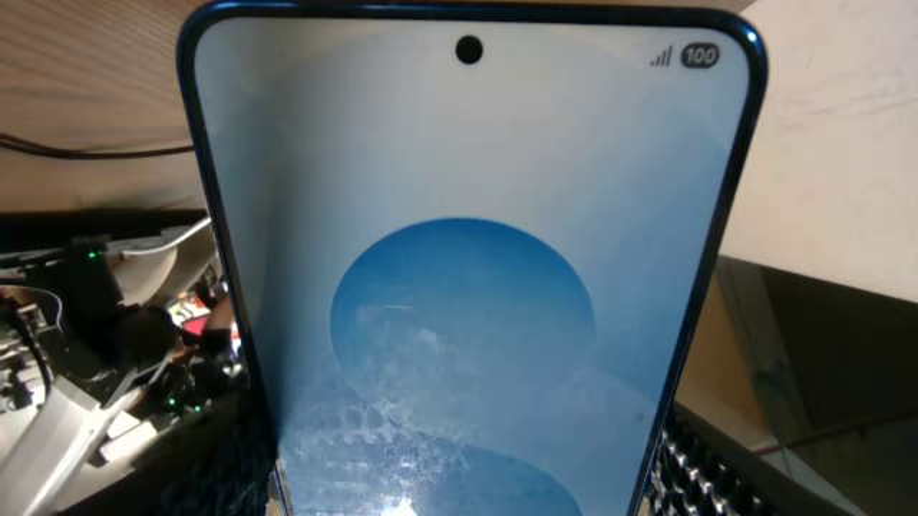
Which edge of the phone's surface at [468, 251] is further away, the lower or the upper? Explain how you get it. Normal (right, down, forward): [-0.04, 0.42, -0.91]
Result: the lower edge
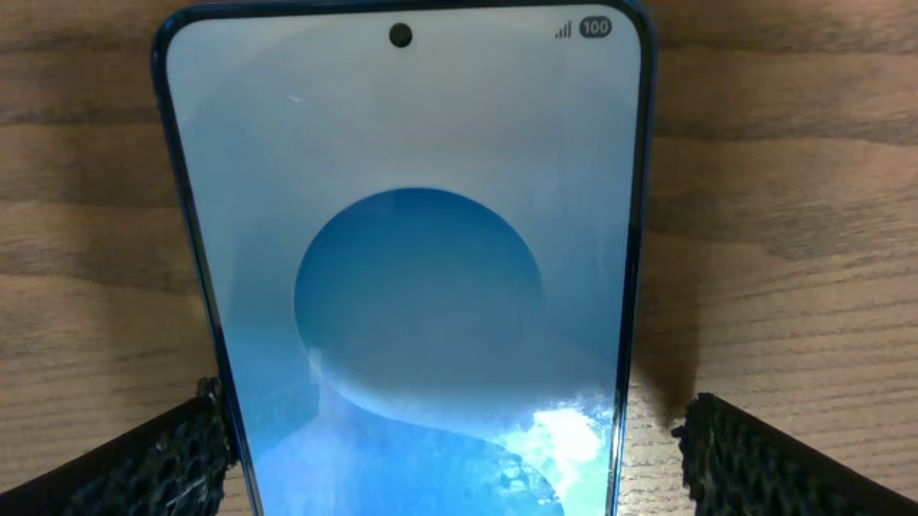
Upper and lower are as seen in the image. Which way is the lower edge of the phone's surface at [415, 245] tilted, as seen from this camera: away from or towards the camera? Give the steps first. Normal (right, down, forward): [0.02, 0.32, -0.95]
Result: away from the camera
